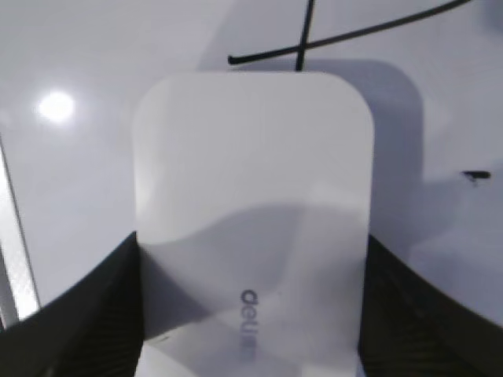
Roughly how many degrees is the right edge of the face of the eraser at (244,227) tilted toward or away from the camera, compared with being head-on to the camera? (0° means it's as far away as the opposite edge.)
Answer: 3° toward
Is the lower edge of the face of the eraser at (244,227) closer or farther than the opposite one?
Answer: farther
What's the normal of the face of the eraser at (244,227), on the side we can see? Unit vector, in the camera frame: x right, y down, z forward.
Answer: x=-0.04, y=0.17, z=-0.98
